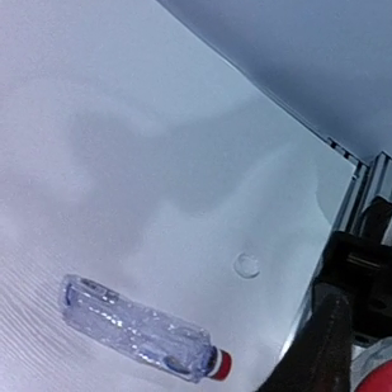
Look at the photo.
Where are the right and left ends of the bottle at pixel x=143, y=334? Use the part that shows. x=229, y=368 and x=59, y=291
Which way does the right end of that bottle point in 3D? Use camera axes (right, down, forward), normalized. (0.90, 0.44, 0.03)
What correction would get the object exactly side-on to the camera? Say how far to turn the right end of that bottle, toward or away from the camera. turn it toward the camera by 2 degrees
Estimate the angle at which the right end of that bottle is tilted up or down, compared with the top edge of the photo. down by 25 degrees
